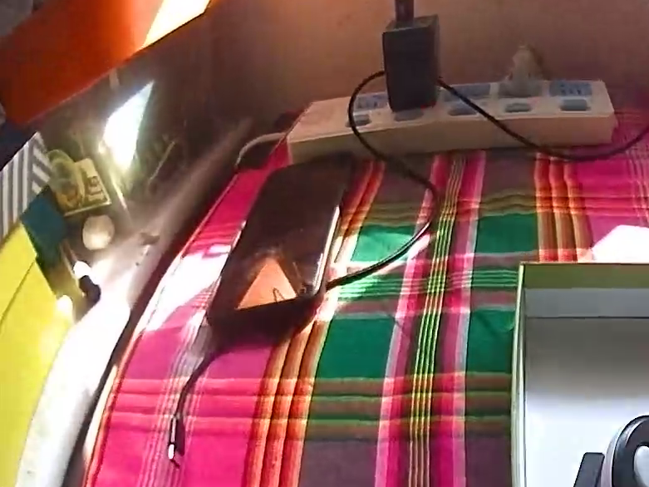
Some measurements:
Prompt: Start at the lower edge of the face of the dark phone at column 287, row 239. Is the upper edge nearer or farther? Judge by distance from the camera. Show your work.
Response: Normal (right, down, forward): (-0.30, -0.79, -0.54)
Result: Farther.

